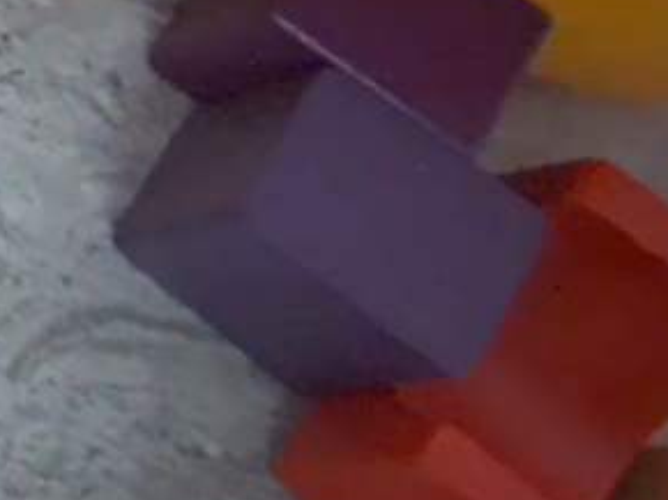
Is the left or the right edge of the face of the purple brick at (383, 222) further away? Right
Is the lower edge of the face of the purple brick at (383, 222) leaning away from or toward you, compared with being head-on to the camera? Toward
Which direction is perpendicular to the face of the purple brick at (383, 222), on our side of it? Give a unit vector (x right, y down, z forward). [0.55, -0.22, -0.80]
